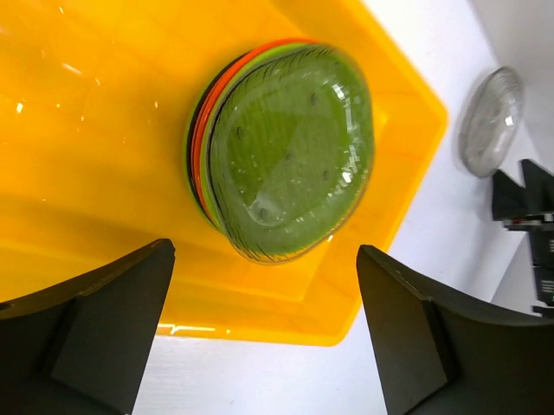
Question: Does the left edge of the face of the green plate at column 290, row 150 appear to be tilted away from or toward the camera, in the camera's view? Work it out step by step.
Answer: Normal (right, down, forward): [0.54, 0.29, -0.79]
Result: Toward.

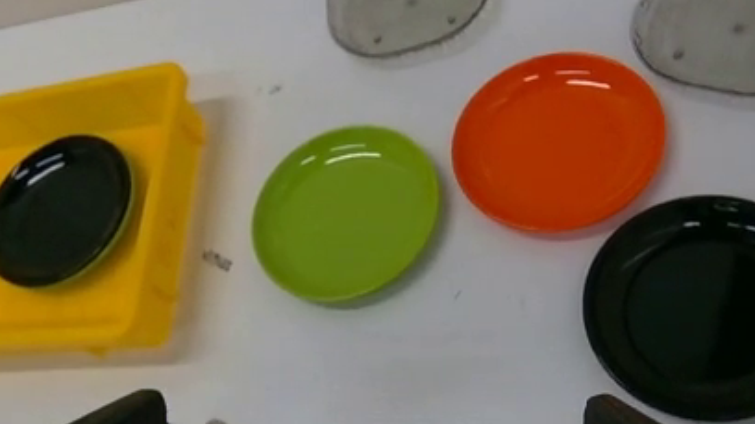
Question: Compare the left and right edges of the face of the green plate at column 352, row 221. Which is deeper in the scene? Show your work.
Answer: Normal (right, down, forward): [-0.32, -0.48, -0.82]
Result: Left.

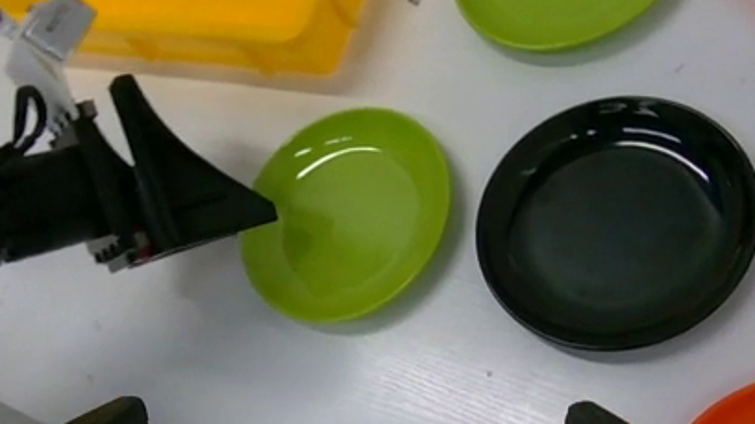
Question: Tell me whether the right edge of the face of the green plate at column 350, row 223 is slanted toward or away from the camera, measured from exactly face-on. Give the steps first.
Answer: Normal (right, down, forward): [-0.40, -0.41, -0.82]
Result: Toward.

